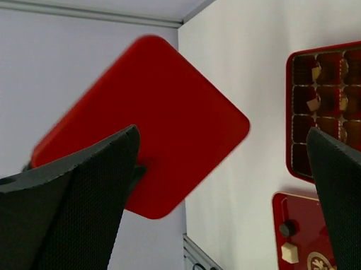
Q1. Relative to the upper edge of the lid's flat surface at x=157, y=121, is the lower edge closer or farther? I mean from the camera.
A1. Farther

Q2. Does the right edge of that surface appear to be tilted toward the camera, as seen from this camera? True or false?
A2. False

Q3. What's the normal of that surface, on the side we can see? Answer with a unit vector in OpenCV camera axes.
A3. x=0.25, y=0.44, z=-0.86

